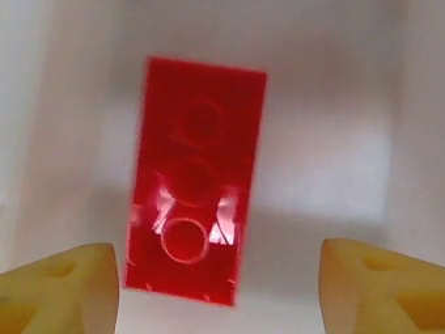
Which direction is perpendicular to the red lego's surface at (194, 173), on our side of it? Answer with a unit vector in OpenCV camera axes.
(0.02, 0.06, -1.00)
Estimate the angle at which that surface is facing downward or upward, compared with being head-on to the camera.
Downward by 4 deg.
